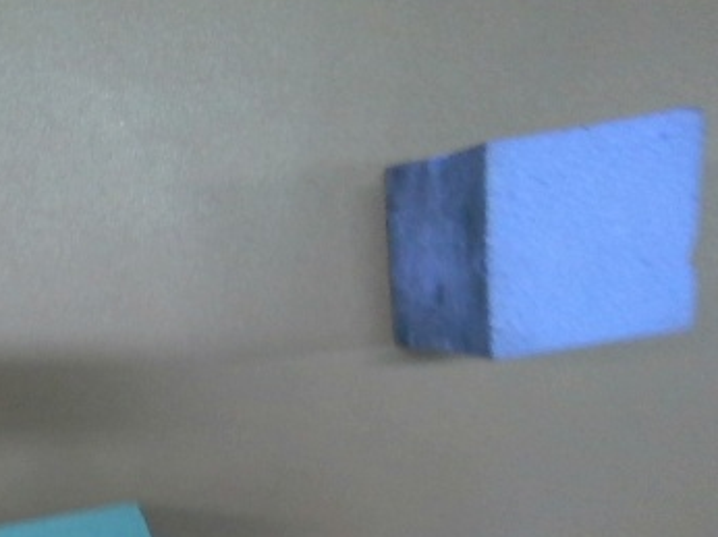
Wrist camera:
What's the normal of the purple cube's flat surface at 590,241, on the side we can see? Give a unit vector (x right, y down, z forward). [0.36, 0.02, -0.93]
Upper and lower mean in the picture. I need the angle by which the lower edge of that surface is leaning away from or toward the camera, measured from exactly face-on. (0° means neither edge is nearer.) 1 degree away
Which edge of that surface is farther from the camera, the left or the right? right
